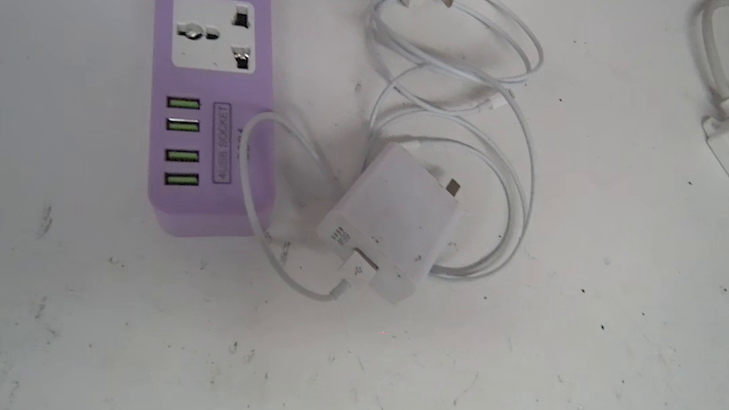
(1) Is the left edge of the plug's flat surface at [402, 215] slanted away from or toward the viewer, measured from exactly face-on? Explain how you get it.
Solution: Normal (right, down, forward): [0.37, -0.41, -0.83]
Result: Toward the viewer.
